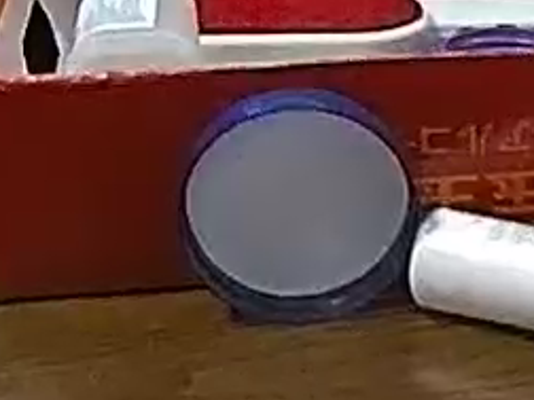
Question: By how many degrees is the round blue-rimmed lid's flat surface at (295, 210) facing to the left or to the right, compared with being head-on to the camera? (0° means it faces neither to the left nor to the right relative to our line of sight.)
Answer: to the left by 5 degrees

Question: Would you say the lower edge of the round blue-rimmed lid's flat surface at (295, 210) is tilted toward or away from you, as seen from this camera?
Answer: away from me

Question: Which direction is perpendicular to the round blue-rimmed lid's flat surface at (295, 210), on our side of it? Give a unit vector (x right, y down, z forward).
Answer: [-0.09, 0.43, -0.90]

